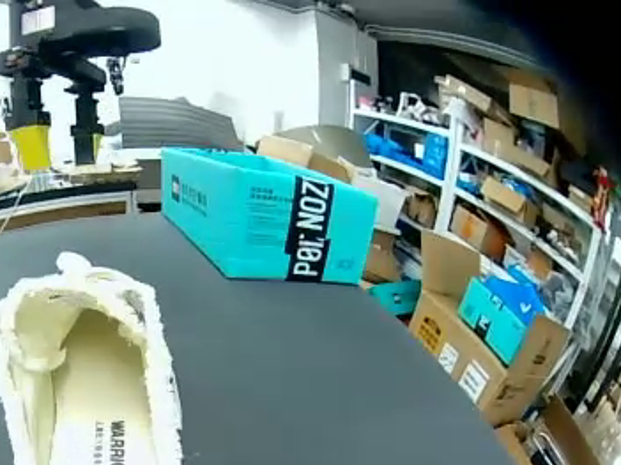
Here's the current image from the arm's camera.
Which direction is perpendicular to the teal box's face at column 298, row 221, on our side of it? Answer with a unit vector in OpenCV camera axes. (0.52, 0.32, -0.79)
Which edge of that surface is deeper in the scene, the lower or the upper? Lower
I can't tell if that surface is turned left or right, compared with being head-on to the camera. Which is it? Right
